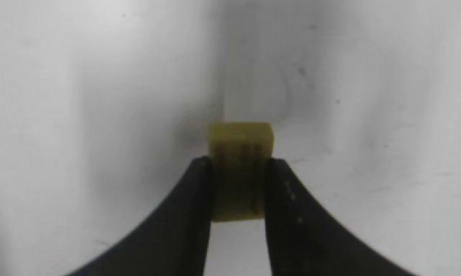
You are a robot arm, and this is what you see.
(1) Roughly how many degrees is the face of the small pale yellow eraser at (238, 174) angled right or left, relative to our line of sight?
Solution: 9° right.
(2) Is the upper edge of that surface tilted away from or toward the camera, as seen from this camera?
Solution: Toward.
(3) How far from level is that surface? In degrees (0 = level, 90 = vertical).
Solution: 3°.
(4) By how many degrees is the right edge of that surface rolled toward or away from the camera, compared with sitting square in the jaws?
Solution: 7° away.
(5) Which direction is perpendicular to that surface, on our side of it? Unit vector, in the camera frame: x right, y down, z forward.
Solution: x=0.11, y=0.45, z=-0.89
